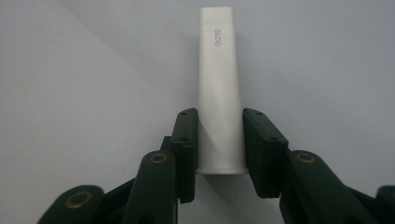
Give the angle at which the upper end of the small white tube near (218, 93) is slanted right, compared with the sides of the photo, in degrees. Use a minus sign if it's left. -3
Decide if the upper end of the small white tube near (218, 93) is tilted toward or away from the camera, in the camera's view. away
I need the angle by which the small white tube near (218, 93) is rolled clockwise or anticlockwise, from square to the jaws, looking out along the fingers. anticlockwise by 1 degree
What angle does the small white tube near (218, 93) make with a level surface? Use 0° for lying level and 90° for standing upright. 2 degrees
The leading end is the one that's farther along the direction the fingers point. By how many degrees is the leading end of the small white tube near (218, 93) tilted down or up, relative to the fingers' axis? up by 54 degrees
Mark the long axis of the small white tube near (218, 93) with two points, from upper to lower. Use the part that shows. (214, 7) and (222, 174)
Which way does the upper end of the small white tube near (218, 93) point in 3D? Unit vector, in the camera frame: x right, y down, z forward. [-0.01, -0.95, 0.31]
